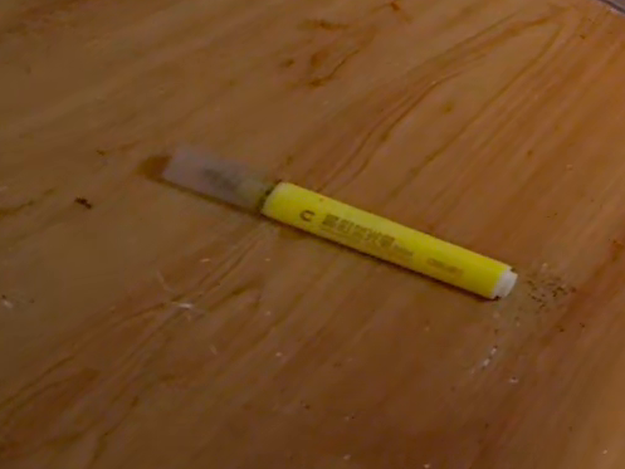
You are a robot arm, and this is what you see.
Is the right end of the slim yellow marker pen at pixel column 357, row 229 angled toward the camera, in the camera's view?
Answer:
Yes
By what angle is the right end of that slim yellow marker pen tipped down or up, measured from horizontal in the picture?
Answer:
20° down
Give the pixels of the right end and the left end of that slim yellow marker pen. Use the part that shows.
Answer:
column 513, row 288 and column 168, row 159
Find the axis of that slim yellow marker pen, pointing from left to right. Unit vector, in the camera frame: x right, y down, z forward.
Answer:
[0.86, 0.44, -0.27]
